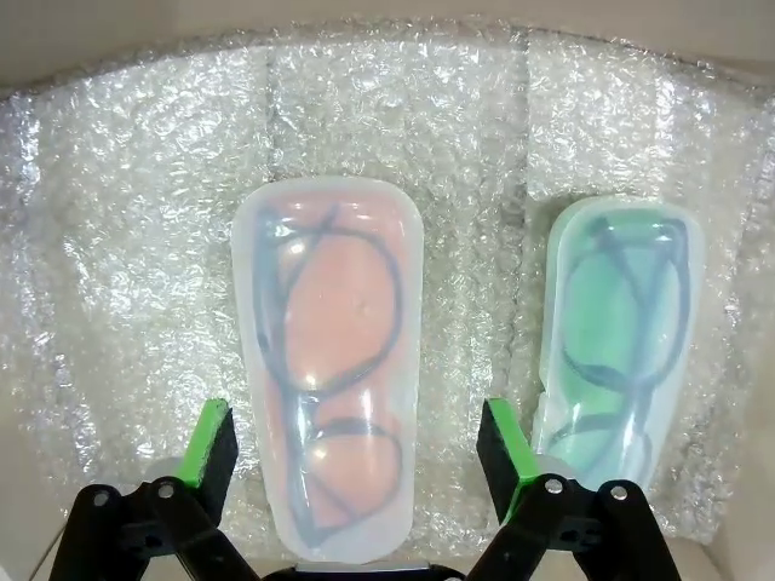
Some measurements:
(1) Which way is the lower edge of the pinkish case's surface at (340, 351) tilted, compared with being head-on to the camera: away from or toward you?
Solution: Away.
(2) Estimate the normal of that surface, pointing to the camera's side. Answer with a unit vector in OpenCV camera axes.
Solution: x=0.03, y=0.31, z=-0.95
